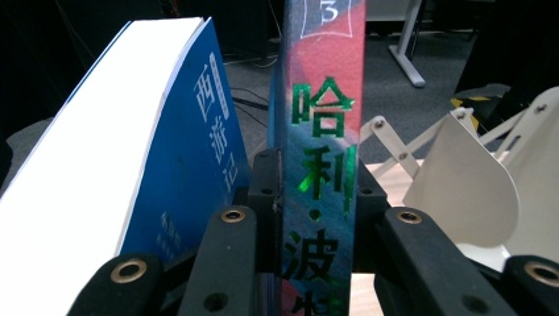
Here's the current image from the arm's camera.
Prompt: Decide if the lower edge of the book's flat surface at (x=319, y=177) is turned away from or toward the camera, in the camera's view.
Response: Away

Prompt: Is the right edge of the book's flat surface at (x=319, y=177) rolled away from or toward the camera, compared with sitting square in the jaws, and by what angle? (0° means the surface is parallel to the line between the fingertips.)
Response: 3° toward

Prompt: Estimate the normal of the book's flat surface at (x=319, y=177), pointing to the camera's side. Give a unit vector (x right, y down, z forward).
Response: (-0.05, 0.12, -0.99)

